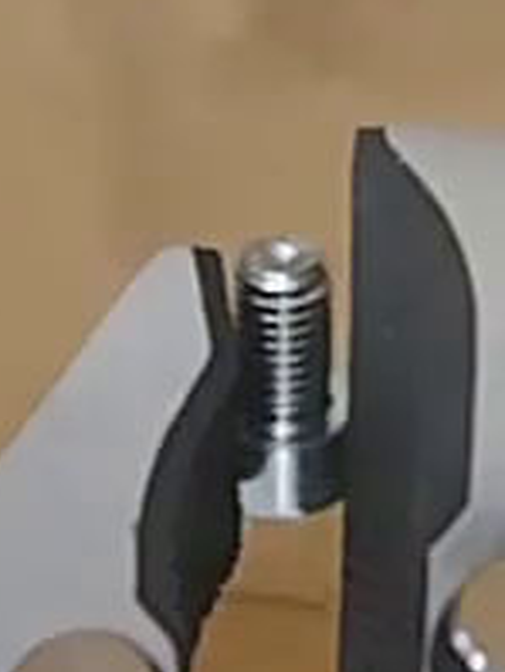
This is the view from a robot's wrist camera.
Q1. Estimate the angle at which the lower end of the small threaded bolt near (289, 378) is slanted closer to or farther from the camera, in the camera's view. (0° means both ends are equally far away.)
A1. 6 deg farther

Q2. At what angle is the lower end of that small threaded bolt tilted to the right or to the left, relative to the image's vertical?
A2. 2 deg right

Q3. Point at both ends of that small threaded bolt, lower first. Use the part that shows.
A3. (294, 521) and (284, 238)

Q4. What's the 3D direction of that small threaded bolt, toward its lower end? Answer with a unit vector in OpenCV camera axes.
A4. x=0.04, y=1.00, z=0.07

